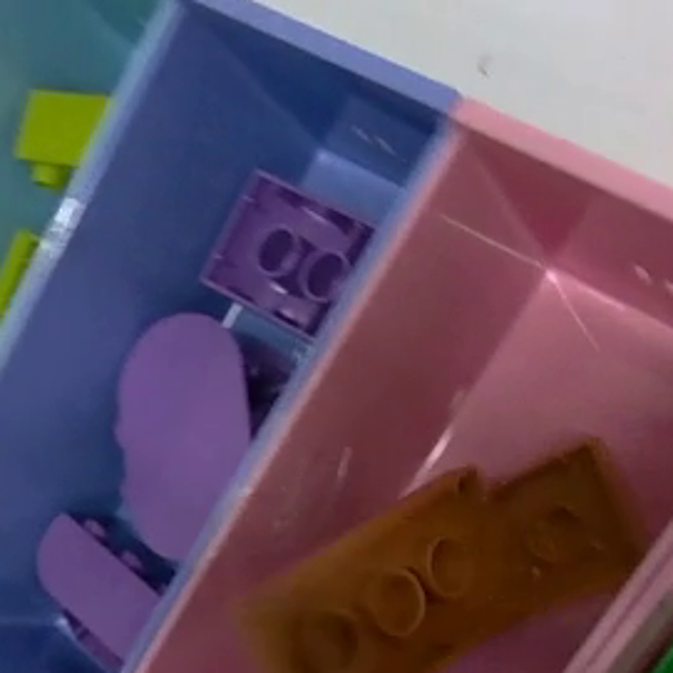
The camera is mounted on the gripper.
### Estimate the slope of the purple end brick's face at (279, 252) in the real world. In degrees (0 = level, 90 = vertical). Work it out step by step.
Normal (right, down, forward): (-0.37, -0.27, -0.89)
Up: (-0.42, -0.26, -0.87)
Result: 3°

